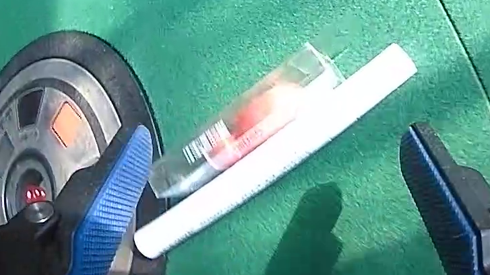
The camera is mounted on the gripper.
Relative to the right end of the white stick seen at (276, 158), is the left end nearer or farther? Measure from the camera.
Farther.
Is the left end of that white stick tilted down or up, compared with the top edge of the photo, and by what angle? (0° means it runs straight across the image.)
Down by 36 degrees.
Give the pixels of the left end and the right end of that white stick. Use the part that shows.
(139, 251) and (407, 54)
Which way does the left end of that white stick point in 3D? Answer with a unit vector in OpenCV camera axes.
[-0.76, 0.59, 0.29]
